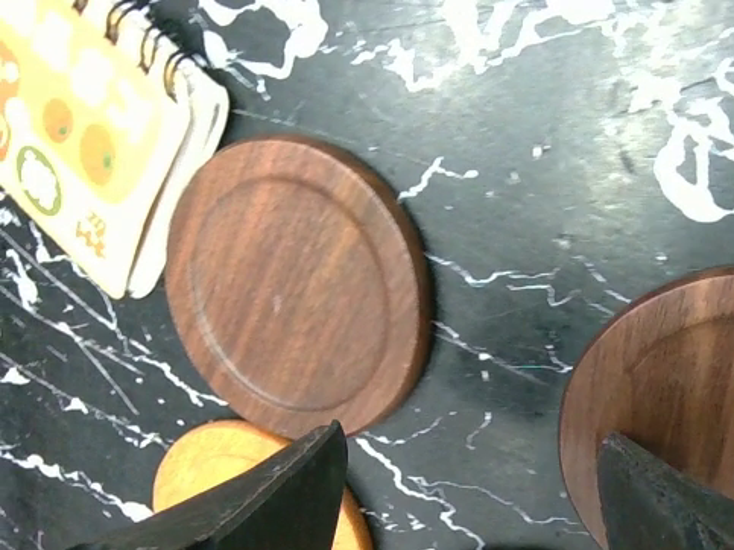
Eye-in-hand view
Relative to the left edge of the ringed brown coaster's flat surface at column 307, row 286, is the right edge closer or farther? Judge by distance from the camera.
Closer

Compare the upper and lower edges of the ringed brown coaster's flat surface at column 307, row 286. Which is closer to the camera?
Upper

